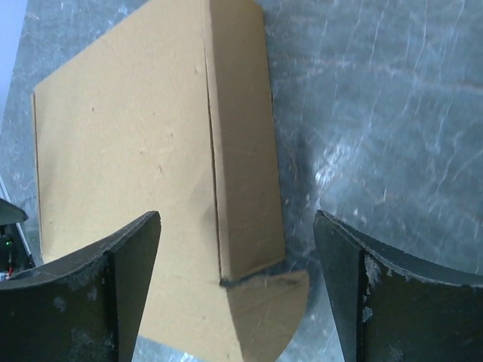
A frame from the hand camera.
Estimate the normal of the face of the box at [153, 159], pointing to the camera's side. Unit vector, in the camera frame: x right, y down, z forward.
[-0.59, 0.01, -0.80]
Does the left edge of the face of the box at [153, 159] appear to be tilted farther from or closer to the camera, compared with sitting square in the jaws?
farther from the camera
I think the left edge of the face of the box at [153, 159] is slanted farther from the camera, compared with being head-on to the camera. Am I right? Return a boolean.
true
